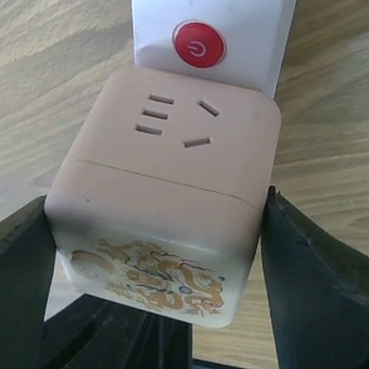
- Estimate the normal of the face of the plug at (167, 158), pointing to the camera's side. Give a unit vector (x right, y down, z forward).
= [0.00, -0.57, -0.82]
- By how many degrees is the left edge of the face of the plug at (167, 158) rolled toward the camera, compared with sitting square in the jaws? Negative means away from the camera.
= 0
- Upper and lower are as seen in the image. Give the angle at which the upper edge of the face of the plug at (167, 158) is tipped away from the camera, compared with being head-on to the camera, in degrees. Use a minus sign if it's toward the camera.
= 38
